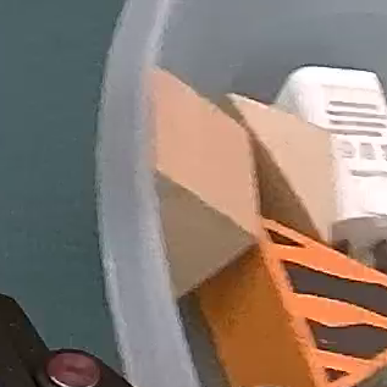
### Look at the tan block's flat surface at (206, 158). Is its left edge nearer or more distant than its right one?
Nearer

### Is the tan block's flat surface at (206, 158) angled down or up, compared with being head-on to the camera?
Up

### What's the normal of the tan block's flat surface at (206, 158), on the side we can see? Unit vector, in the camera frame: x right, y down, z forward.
x=0.66, y=-0.52, z=-0.54

